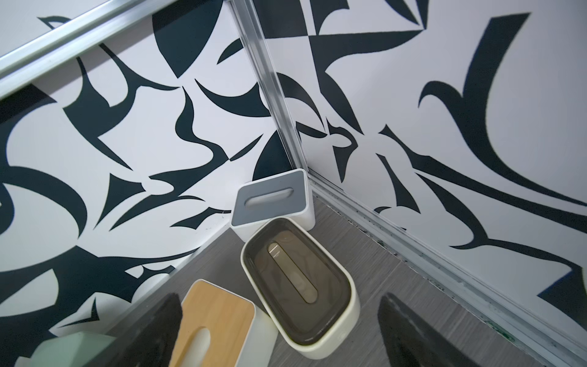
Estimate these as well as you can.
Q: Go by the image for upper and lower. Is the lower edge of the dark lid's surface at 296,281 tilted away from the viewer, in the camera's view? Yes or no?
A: No
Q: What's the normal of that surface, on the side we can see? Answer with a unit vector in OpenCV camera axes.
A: [-0.36, -0.64, -0.68]
